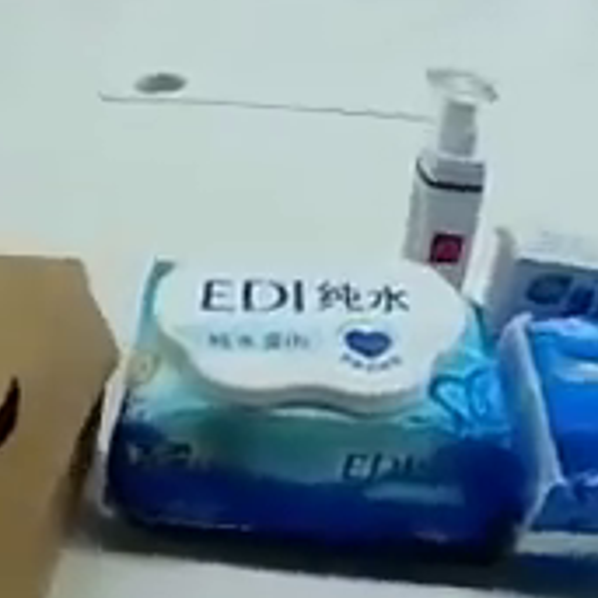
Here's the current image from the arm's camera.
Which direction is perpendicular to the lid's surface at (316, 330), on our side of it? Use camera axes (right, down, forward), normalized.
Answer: (0.03, -0.79, -0.62)
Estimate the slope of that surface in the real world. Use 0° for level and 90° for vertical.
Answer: 4°
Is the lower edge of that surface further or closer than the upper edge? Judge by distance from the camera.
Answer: Closer
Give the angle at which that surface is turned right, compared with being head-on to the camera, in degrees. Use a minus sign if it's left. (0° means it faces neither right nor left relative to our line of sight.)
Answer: 5
